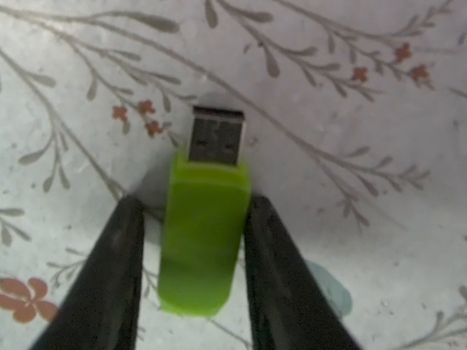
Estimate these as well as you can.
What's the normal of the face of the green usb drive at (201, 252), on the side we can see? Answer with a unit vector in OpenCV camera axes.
[0.08, 0.65, -0.76]

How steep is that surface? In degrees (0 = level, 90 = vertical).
2 degrees.

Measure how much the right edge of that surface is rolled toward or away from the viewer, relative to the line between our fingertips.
0 degrees.

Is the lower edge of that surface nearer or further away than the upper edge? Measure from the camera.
Further away.

